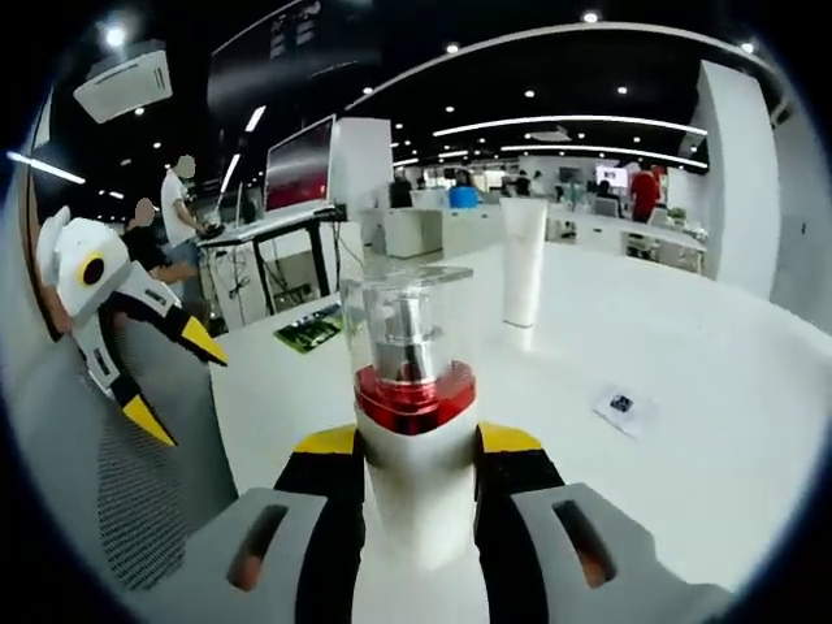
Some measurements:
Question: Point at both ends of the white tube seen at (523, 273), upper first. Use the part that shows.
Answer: (524, 198) and (516, 348)

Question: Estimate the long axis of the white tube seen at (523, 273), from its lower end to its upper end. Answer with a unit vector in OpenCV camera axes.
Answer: [-0.06, -0.93, -0.38]

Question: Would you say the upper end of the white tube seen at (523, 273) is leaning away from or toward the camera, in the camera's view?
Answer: toward the camera

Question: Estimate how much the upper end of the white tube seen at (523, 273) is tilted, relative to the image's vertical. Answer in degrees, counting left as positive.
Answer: -3

